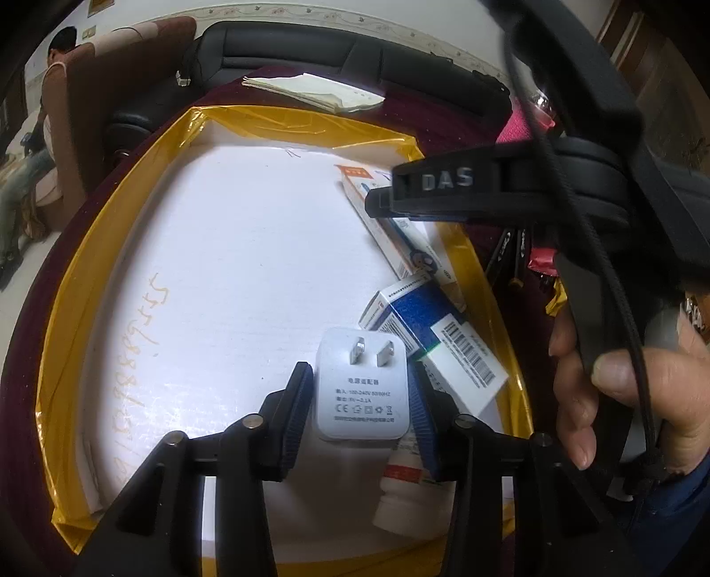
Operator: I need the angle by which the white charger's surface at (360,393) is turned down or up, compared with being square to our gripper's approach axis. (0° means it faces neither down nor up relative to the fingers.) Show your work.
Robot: Normal (right, down, forward): (0.20, -0.48, -0.85)
Fingers: (-0.01, -0.22, 0.98)
Result: 42 degrees up
